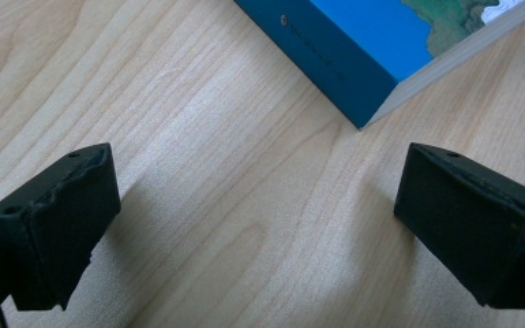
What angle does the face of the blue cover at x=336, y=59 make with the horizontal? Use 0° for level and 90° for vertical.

89 degrees.

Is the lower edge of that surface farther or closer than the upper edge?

Farther.

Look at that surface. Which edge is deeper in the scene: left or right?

Left.

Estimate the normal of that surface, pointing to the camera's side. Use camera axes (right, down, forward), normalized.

x=-0.80, y=0.53, z=-0.28

